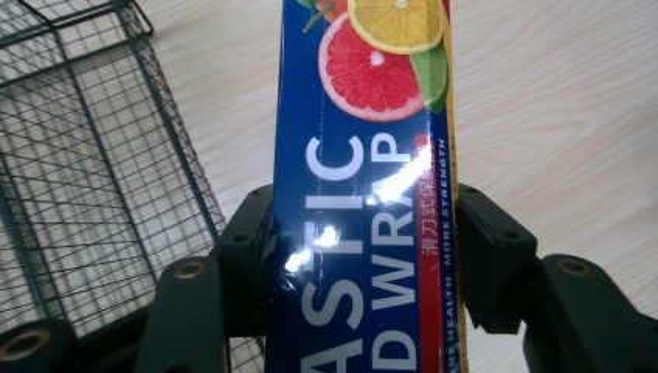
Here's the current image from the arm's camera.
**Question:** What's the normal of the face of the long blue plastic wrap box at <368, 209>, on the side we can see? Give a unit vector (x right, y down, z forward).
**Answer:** (-0.05, -0.21, -0.98)

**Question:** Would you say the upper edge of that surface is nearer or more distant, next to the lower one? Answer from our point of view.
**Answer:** more distant

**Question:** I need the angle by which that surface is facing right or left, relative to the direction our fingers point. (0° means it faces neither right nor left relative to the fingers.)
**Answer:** left by 3°

